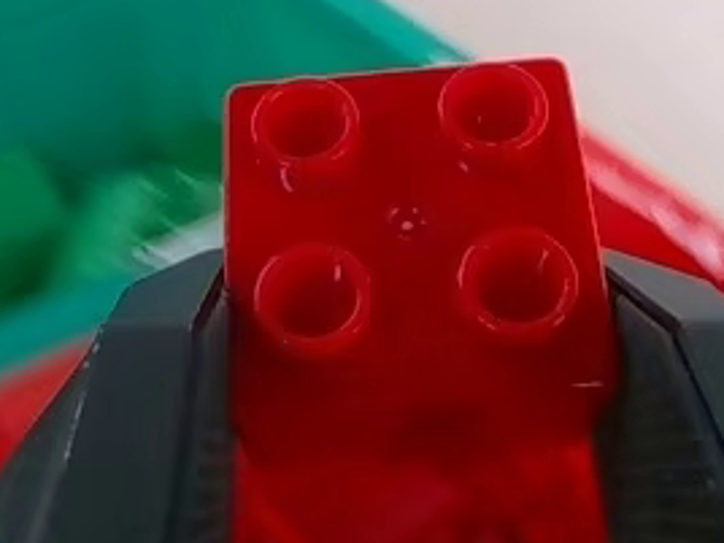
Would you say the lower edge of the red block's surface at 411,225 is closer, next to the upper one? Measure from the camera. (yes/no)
yes
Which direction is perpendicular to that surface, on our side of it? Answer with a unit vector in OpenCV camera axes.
x=-0.07, y=-0.33, z=-0.94
